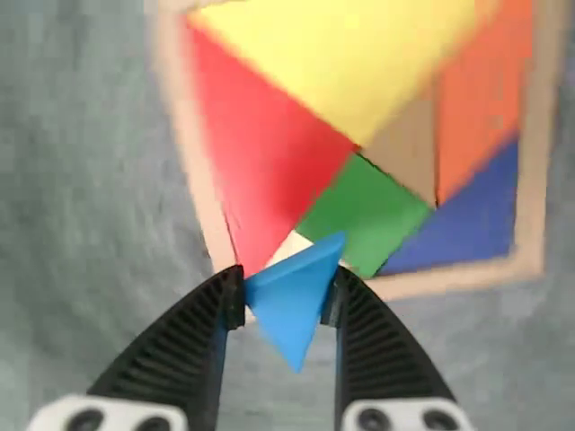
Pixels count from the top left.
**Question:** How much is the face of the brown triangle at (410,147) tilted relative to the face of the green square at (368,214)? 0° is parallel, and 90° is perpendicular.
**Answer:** 1 degree

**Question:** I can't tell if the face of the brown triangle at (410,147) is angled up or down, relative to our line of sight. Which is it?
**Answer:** Down

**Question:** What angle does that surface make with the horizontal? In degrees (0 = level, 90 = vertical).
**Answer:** 1 degree

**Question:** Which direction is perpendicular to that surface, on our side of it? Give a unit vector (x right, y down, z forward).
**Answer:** (-0.04, 0.41, -0.91)

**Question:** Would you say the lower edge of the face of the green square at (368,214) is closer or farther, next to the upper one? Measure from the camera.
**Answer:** Farther

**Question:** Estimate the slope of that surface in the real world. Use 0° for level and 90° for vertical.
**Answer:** 0 degrees

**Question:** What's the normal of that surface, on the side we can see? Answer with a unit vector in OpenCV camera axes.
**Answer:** (-0.05, 0.40, -0.91)

